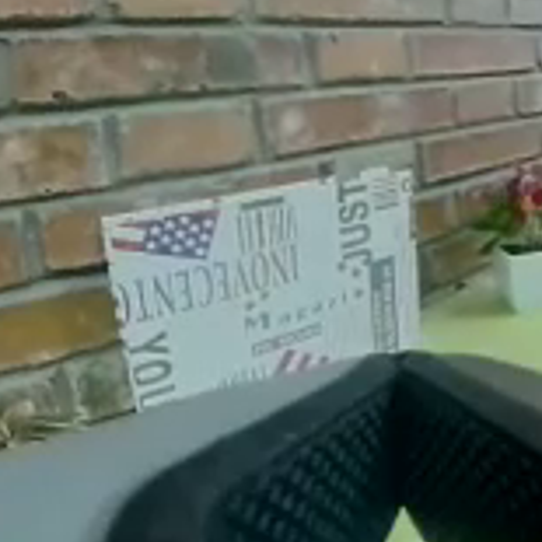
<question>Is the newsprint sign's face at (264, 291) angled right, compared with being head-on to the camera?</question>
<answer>Yes.</answer>
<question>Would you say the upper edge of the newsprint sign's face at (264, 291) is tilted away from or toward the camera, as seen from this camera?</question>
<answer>Toward.</answer>
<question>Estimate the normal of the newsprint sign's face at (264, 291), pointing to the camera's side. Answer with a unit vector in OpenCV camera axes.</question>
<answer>x=0.41, y=0.27, z=-0.87</answer>
